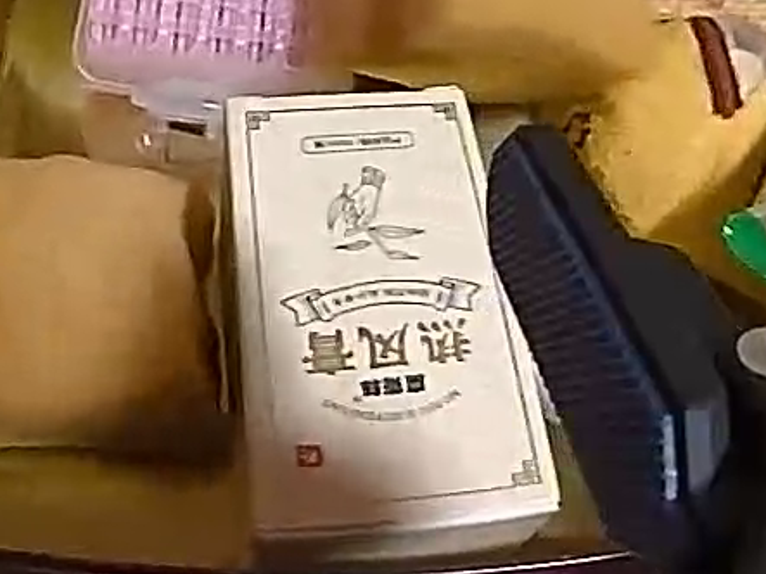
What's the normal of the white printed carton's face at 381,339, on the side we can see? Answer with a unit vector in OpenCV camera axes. (0.12, -0.50, -0.86)
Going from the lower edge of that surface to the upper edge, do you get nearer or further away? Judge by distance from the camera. Further away
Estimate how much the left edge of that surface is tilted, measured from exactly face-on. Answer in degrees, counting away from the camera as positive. -8
